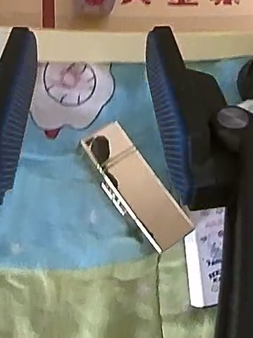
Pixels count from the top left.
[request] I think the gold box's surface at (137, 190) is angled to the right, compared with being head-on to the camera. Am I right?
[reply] Yes.
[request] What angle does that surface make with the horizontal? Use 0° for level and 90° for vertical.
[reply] 0 deg.
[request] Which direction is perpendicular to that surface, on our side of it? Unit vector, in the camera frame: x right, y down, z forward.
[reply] [0.22, -0.19, -0.96]
